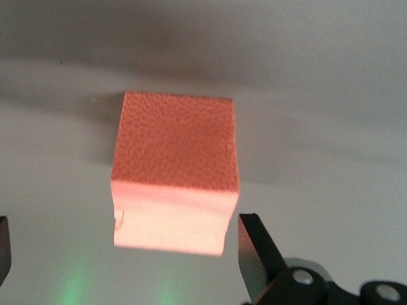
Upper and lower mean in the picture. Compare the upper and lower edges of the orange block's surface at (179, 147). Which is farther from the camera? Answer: upper
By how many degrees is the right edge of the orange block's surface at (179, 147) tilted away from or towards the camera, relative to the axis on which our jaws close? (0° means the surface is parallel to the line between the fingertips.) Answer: 1 degree away
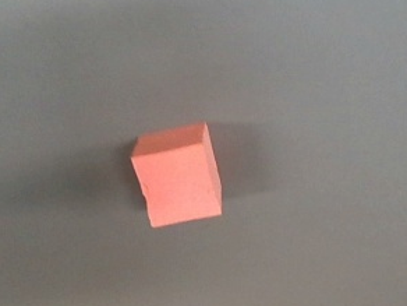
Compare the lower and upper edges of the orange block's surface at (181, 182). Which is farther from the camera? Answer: lower
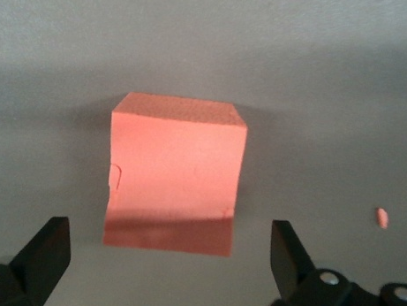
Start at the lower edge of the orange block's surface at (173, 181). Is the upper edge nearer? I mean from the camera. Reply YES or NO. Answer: YES
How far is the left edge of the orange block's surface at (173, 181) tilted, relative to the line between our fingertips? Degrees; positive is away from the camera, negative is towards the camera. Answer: -1
